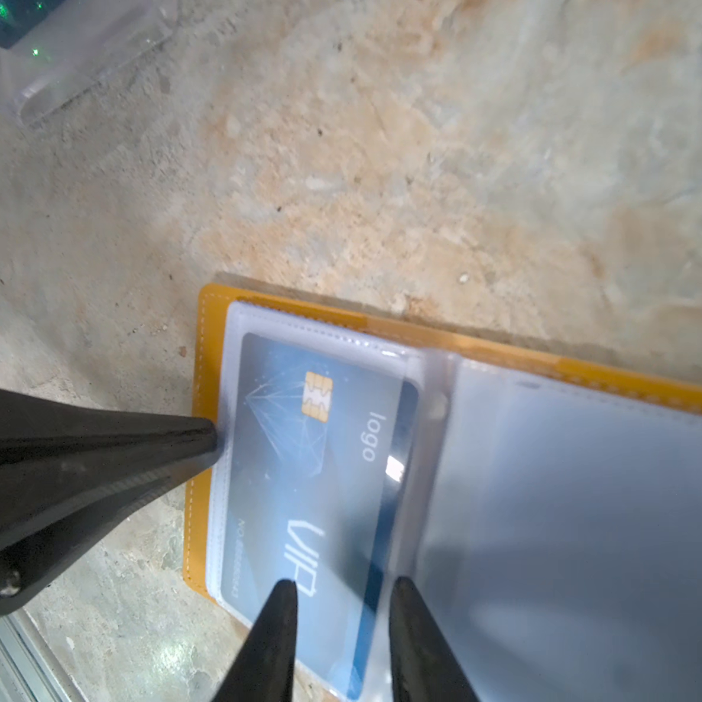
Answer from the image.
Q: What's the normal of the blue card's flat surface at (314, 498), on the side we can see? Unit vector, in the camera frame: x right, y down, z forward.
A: (-0.50, 0.08, -0.86)
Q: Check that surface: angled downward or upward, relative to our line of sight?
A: down
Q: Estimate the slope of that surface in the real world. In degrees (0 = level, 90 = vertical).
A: 1°
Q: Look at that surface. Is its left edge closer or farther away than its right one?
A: farther away
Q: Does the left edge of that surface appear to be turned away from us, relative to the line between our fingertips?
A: yes
